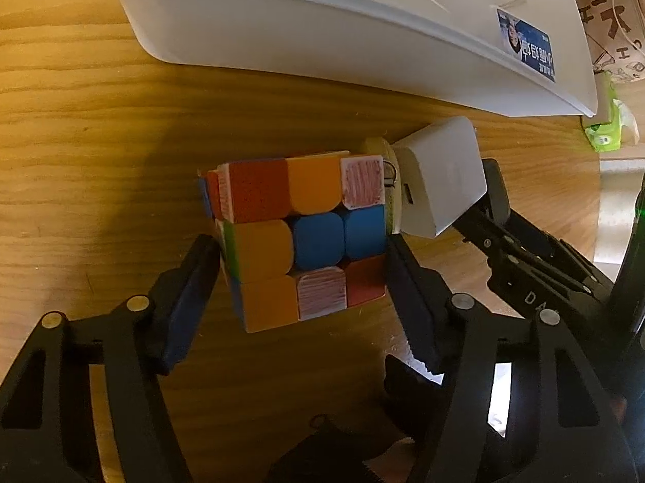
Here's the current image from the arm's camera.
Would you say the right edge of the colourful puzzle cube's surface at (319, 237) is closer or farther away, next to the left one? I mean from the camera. Farther away.
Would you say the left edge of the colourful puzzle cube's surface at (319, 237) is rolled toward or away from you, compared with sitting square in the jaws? Toward me.
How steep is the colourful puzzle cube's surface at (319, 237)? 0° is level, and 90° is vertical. 0 deg.
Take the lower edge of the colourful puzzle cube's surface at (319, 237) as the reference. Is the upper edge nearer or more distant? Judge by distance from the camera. Nearer.
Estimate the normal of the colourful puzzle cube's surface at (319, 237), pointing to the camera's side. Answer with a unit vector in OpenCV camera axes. x=0.46, y=0.21, z=-0.86
